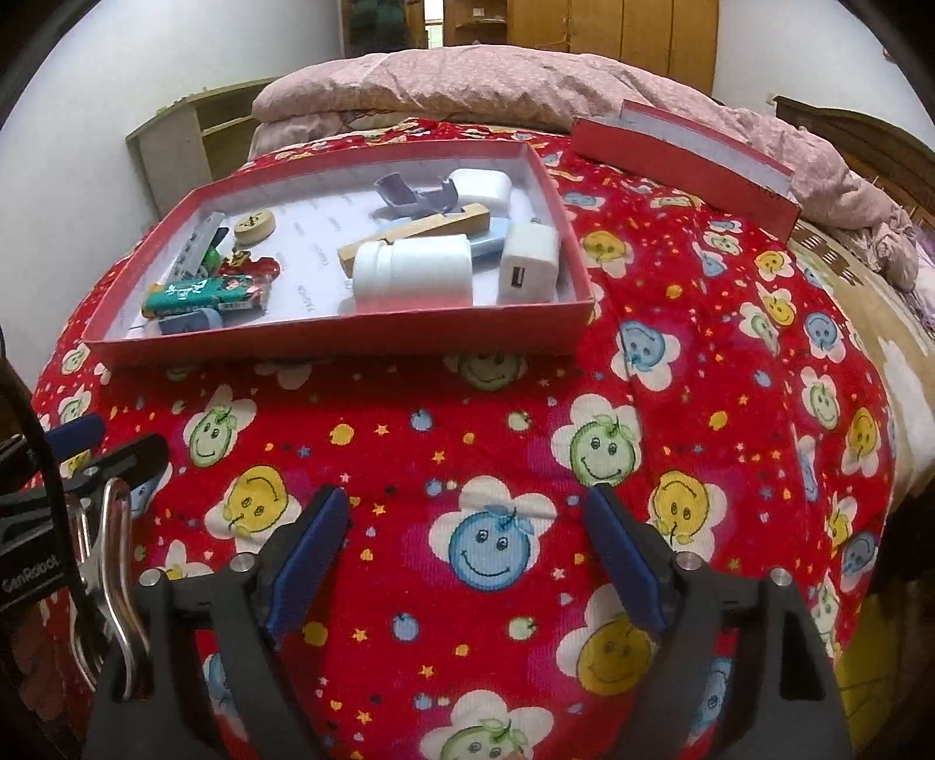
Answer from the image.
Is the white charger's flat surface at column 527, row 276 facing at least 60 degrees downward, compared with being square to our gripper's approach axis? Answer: no
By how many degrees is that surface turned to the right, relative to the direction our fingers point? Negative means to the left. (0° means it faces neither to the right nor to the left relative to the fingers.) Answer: -12
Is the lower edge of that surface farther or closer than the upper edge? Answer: farther
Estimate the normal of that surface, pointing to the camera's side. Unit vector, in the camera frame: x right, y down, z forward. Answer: [-0.16, 0.76, -0.63]
